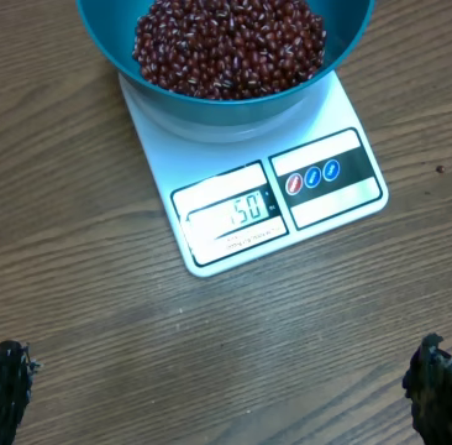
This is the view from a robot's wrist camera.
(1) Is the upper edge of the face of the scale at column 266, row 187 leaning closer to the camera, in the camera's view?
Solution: No.
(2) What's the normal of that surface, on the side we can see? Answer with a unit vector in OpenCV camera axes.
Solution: x=0.05, y=-0.13, z=-0.99
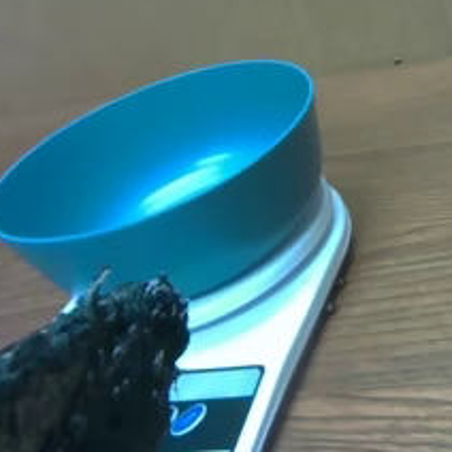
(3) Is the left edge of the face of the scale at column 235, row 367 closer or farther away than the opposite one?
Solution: Farther away.
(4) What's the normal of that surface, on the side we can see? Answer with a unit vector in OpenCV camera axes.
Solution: x=-0.39, y=-0.73, z=-0.56
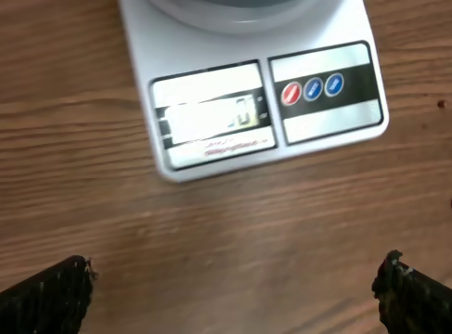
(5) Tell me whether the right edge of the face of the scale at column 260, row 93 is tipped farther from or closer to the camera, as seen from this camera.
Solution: Farther from the camera.
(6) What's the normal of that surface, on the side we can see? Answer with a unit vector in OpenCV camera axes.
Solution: x=0.08, y=-0.01, z=-1.00
